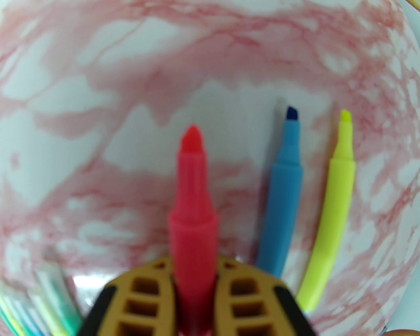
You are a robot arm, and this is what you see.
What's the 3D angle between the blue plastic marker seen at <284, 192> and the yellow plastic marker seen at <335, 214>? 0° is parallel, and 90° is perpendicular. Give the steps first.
Ends: upper <291, 106>; lower <268, 276>
Axis, lower to upper (right, down, forward): (0.09, -0.99, -0.05)
Other ends: upper <345, 109>; lower <301, 312>
Other axis, lower to upper: (0.10, -0.99, -0.07)
Result: 1 degree
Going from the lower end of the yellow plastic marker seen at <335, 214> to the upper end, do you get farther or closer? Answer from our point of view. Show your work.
Ends: upper <345, 109>; lower <301, 312>
Axis, lower to upper (right, down, forward): (0.10, -0.99, -0.07)
Result: closer
